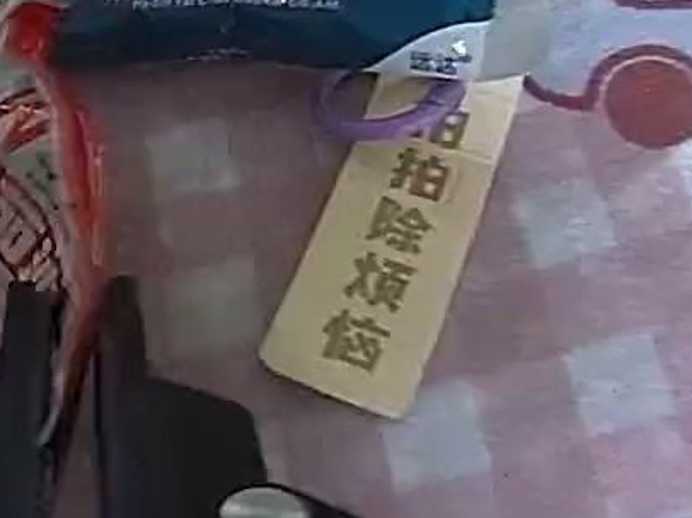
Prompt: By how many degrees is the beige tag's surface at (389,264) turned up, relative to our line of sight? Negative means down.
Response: 27

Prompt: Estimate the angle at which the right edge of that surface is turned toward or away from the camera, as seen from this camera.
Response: 2° toward the camera

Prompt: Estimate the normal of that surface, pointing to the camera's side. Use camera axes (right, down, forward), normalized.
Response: [-0.07, -0.46, -0.89]

